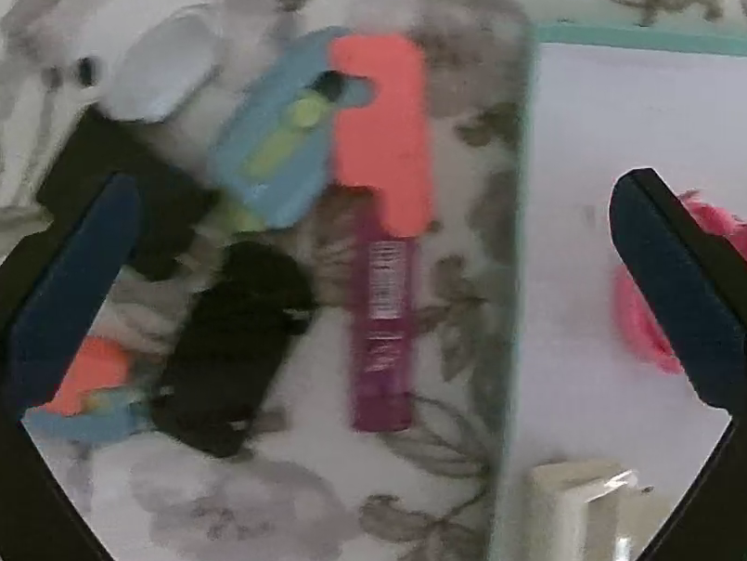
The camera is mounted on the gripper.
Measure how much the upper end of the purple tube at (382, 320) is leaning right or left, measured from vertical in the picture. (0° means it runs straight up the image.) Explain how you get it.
Ends: upper (381, 205); lower (383, 433)
Result: 1° left

